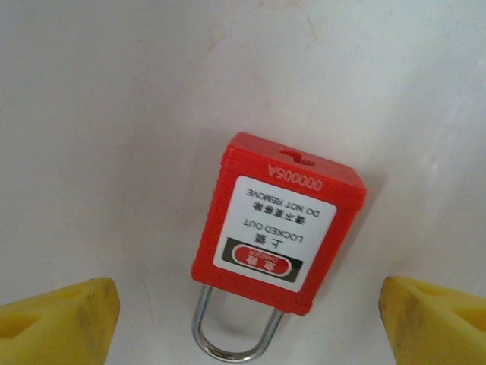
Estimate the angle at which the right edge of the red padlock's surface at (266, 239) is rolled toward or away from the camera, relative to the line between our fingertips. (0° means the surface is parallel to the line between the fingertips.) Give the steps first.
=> Normal (right, down, forward): [-0.12, 0.35, -0.93]
Line between the fingertips: [1.00, -0.02, -0.02]
Result: 6° toward
